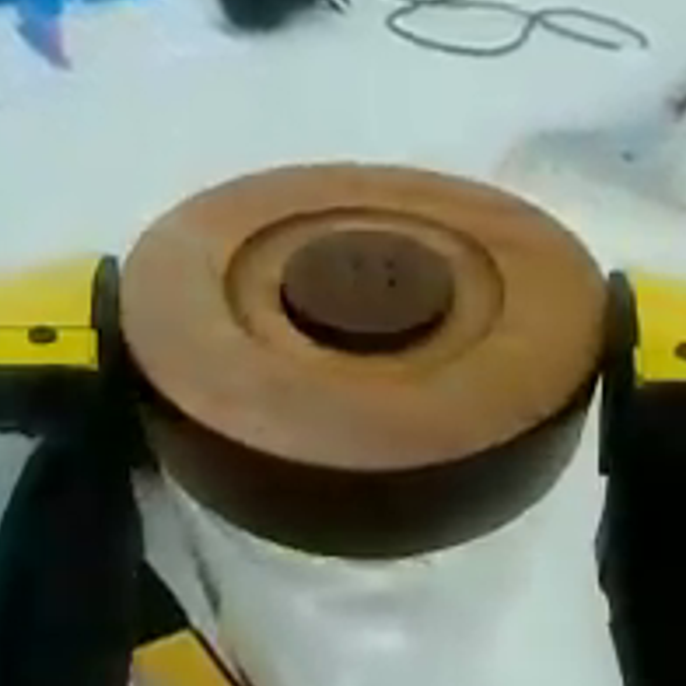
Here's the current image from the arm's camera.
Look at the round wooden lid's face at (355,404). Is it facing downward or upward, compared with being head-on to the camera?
Up
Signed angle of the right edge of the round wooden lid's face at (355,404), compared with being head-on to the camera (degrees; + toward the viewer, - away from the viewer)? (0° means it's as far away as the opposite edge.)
-1
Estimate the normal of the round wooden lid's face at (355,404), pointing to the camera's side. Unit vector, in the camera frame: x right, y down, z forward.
(0.00, -0.59, -0.81)
